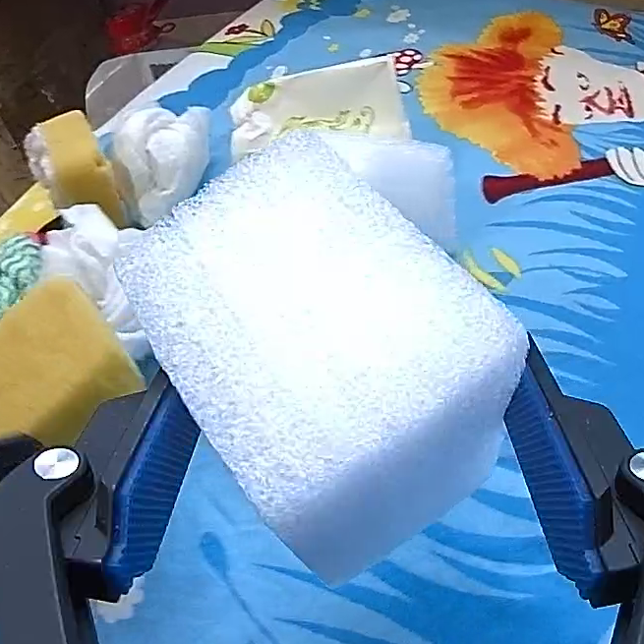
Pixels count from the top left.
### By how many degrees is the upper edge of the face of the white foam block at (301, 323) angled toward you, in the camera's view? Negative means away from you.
-33

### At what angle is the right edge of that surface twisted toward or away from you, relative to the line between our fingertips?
Toward me by 8°.

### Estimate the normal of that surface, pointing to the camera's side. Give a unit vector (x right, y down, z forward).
(-0.17, -0.54, -0.82)

